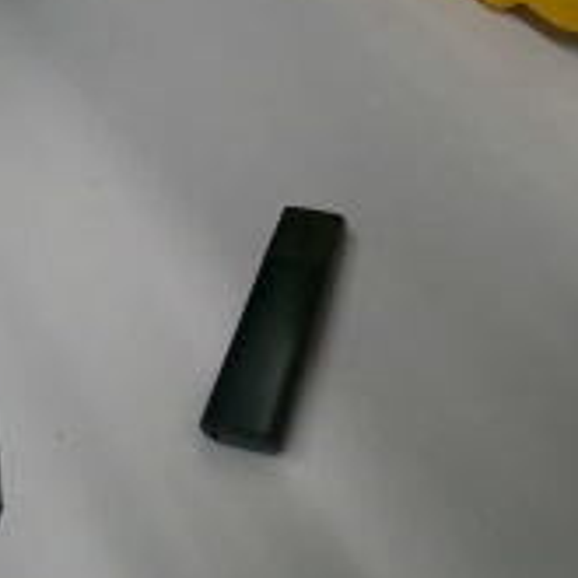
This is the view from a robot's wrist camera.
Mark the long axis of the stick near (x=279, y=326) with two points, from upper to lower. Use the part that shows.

(x=323, y=208) and (x=234, y=445)

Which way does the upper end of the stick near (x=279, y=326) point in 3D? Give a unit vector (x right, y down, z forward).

x=0.30, y=-0.80, z=0.52

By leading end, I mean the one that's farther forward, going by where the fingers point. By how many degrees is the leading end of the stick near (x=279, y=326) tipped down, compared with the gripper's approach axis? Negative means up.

-41

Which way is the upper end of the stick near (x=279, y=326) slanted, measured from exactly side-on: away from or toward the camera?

Away from the camera.

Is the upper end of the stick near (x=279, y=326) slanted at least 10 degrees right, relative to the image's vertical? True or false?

True.

